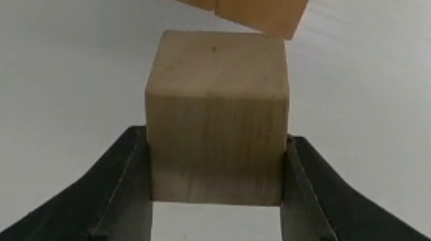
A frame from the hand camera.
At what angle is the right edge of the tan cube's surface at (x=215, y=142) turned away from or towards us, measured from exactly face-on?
Towards by 2°.
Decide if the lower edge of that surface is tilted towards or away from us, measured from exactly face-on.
Away.
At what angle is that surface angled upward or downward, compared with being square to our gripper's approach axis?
Up by 23°.
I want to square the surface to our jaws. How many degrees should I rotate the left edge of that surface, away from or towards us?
Turn it towards us by 2°.
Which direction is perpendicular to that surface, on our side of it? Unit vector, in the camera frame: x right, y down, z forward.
x=-0.04, y=0.53, z=-0.85
